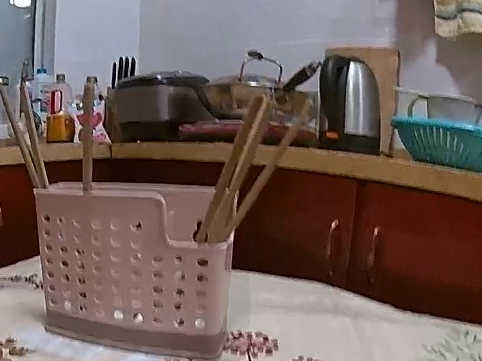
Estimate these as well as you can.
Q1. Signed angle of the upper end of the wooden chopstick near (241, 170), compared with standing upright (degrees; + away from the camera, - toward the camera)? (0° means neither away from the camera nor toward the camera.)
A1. -34

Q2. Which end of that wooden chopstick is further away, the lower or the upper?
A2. lower

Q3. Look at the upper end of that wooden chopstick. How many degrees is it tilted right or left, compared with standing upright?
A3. 18 deg right

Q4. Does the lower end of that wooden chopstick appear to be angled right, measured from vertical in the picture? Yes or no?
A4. no

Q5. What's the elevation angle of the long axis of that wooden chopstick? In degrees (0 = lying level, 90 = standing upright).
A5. 53 deg

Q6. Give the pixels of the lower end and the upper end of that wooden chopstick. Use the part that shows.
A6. (212, 243) and (269, 98)

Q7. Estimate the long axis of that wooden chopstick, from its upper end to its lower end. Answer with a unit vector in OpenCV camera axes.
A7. [-0.30, 0.74, 0.60]

